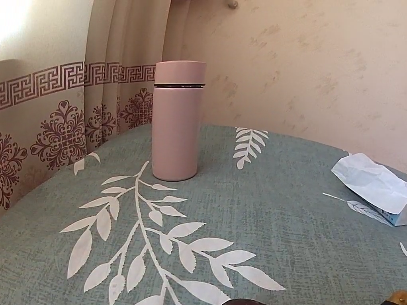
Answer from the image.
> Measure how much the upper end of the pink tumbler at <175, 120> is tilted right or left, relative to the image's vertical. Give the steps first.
Ends: upper <182, 60>; lower <172, 180>
Result: 5 deg right
